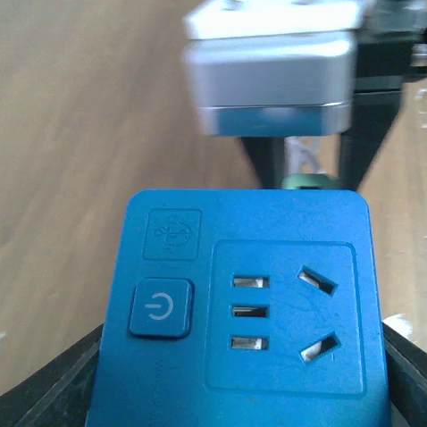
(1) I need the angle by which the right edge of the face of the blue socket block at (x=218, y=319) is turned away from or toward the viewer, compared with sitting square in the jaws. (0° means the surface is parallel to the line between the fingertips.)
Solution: toward by 3°
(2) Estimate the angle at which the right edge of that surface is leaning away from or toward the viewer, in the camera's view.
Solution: toward by 7°
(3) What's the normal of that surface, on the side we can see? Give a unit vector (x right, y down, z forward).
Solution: (-0.14, -0.38, -0.91)
